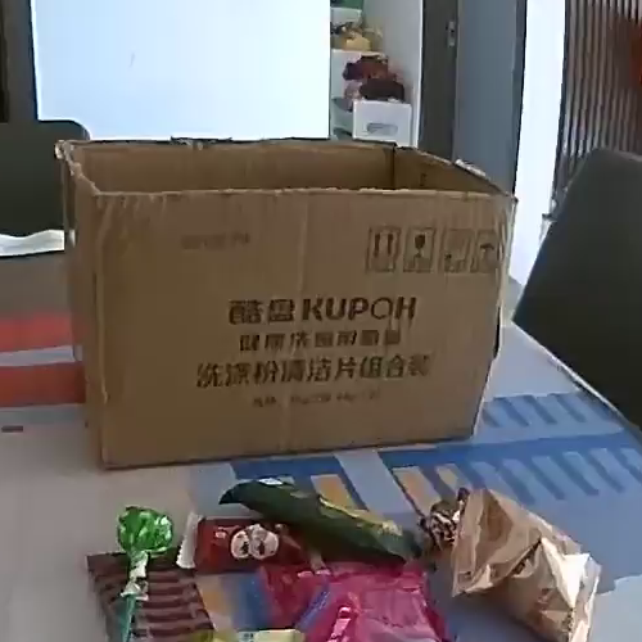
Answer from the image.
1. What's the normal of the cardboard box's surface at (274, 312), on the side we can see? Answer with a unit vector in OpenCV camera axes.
[0.34, 0.40, -0.85]
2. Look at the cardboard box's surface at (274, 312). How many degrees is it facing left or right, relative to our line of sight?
right by 19 deg
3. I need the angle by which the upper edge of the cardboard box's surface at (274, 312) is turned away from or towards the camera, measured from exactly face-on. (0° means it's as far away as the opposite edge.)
towards by 24 deg
